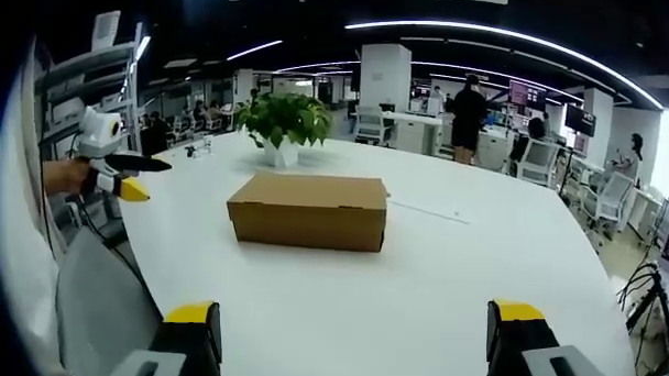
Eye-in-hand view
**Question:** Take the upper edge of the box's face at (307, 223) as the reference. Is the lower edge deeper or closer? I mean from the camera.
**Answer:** Deeper

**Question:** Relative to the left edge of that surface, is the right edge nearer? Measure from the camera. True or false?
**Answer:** True

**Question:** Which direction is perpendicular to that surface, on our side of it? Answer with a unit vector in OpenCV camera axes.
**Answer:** (-0.12, 0.40, -0.91)

